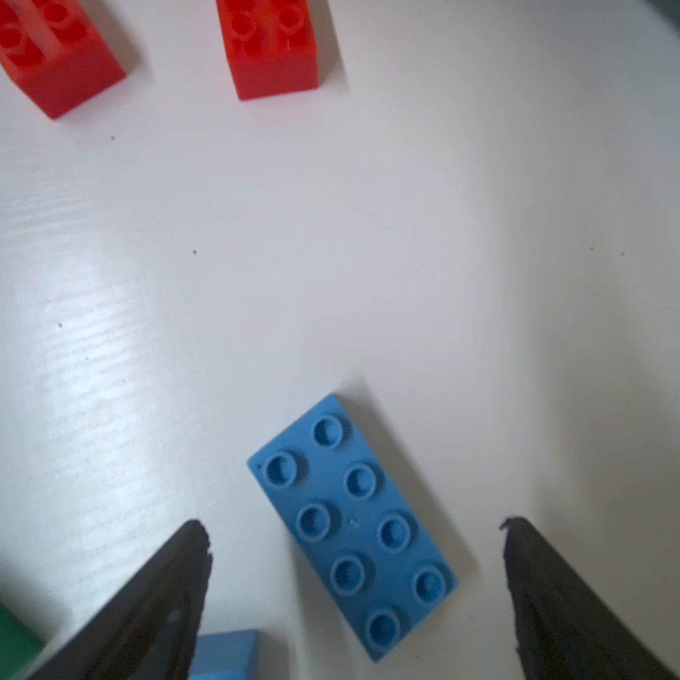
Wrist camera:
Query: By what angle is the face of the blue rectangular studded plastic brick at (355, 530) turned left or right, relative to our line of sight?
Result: 5° right
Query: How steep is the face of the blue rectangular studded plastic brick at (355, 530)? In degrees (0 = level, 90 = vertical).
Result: 1°
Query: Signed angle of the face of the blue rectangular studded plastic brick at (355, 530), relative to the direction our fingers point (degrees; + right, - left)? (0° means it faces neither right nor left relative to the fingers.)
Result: 5
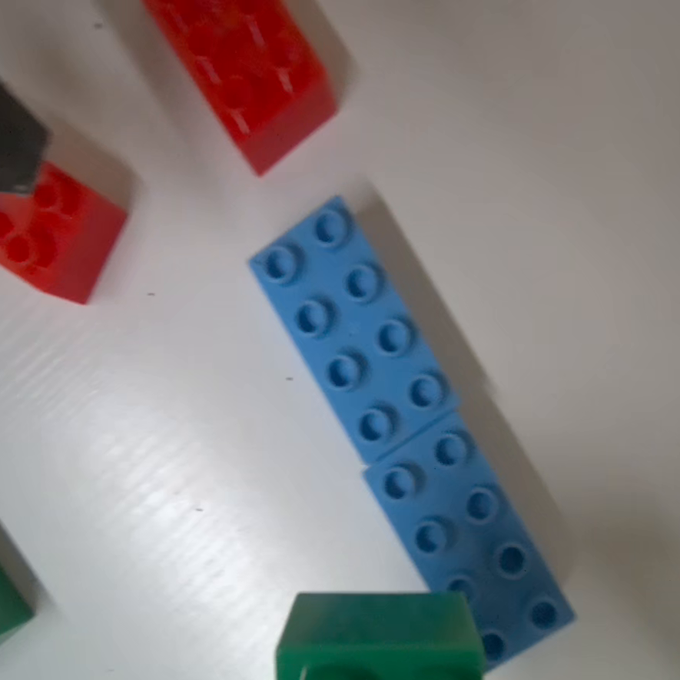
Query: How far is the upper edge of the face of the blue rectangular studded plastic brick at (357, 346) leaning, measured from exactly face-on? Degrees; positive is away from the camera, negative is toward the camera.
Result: 7
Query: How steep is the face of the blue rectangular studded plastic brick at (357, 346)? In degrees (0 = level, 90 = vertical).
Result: 1°
